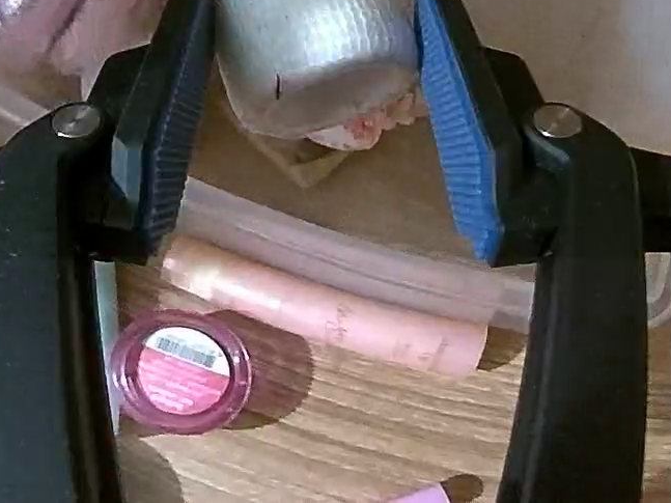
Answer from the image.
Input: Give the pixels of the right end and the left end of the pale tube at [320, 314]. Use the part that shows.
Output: [481, 354] and [165, 255]
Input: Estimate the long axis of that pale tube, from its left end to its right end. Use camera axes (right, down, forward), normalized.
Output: [0.94, 0.32, -0.10]
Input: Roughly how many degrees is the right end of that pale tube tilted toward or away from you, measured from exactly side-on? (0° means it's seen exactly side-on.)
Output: 6° toward me
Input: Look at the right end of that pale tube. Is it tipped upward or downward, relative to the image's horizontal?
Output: Downward
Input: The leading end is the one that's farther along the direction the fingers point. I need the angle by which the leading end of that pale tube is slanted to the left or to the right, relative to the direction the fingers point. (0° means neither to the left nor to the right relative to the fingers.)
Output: 69° to the left
